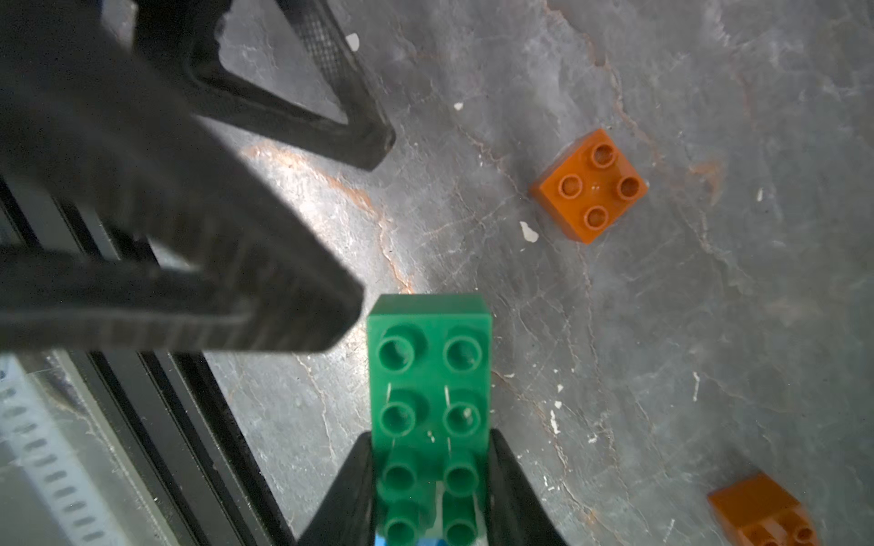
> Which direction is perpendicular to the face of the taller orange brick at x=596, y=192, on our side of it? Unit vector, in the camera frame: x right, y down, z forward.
[-0.03, 0.18, -0.98]
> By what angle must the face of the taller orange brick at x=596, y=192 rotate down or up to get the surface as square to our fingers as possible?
Turn it down by 16 degrees
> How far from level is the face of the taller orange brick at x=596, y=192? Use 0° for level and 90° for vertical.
1 degree
